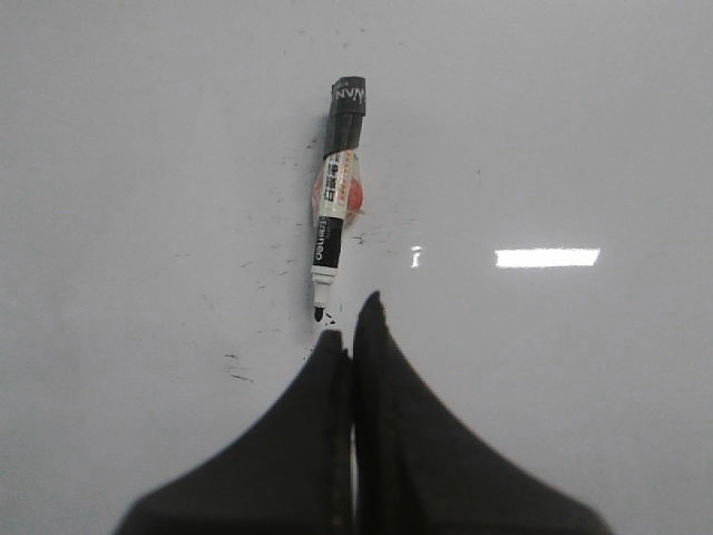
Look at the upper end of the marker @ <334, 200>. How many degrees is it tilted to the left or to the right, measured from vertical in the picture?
8 deg to the right

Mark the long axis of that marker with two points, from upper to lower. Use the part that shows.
<352, 75> and <316, 320>

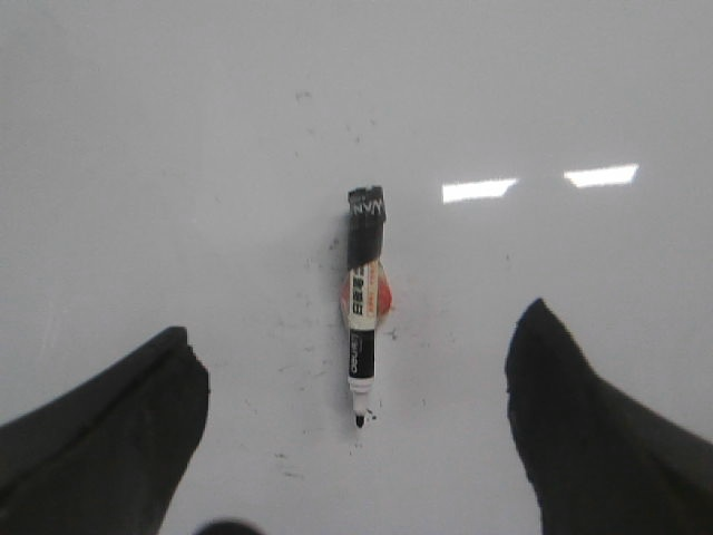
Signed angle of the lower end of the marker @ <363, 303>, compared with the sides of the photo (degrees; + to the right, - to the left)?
-3

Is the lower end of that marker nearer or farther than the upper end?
Farther

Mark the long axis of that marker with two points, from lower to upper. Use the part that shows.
<357, 427> and <369, 186>

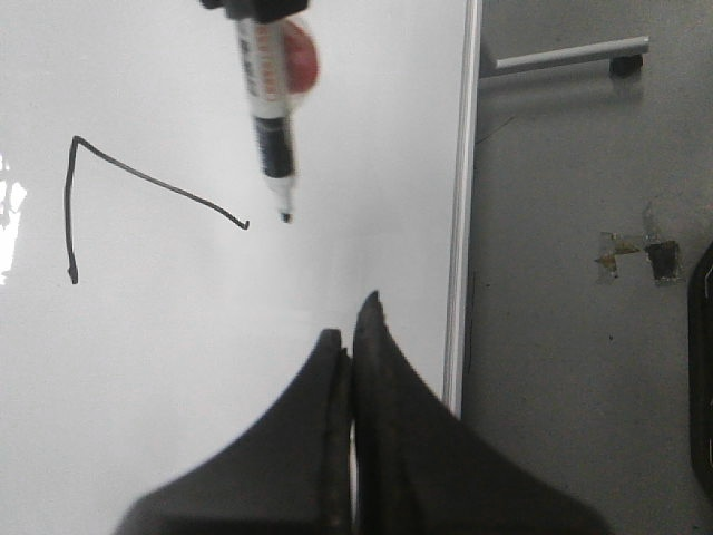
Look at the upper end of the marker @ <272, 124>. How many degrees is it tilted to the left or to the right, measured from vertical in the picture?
7 deg to the left

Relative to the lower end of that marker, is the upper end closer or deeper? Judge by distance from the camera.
Closer

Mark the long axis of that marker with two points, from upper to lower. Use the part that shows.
<258, 16> and <285, 222>

